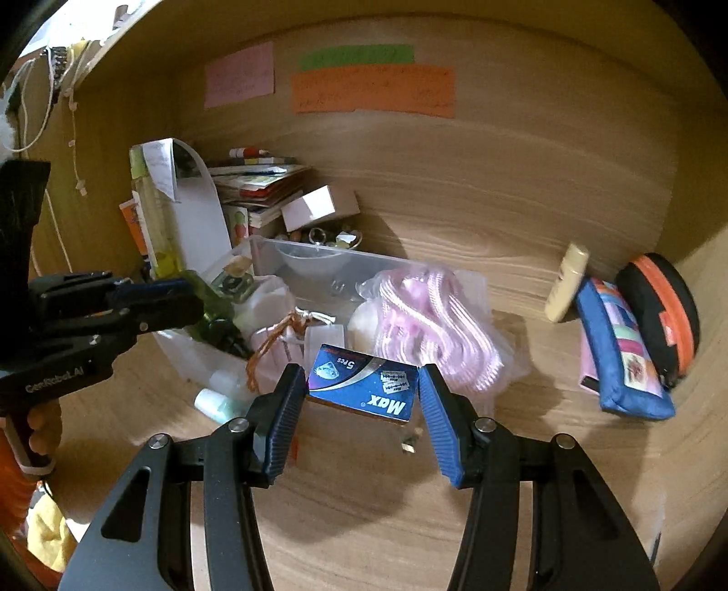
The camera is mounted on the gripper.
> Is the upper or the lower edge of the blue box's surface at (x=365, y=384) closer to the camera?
the lower edge
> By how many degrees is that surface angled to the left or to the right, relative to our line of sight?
1° to the right
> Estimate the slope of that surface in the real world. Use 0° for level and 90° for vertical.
14°
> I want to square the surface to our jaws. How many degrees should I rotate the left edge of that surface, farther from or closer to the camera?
turn it 1° closer to the camera
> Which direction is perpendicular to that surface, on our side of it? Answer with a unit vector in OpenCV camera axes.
(0.01, -0.64, -0.77)
